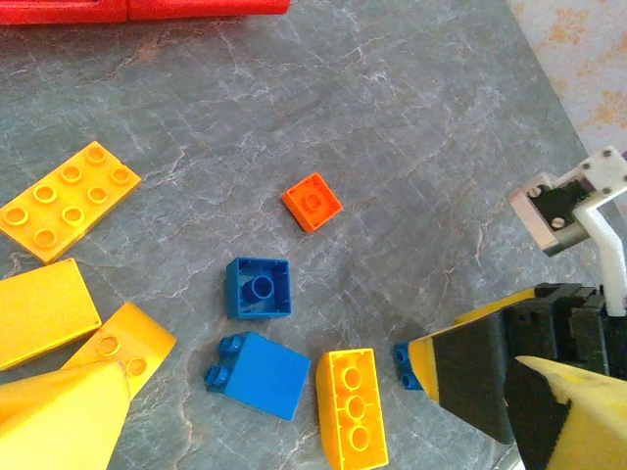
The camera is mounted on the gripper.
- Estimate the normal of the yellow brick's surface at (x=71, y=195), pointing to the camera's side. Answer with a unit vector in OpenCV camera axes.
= [0.50, -0.31, -0.81]
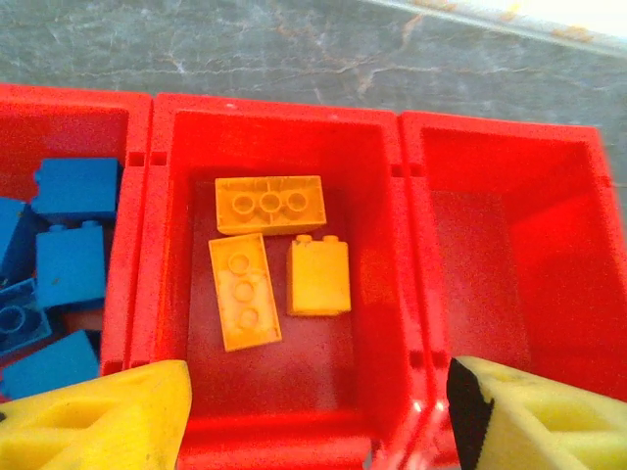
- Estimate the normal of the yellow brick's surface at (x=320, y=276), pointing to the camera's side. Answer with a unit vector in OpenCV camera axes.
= [0.20, -0.28, -0.94]
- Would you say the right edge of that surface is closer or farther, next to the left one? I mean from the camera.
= farther
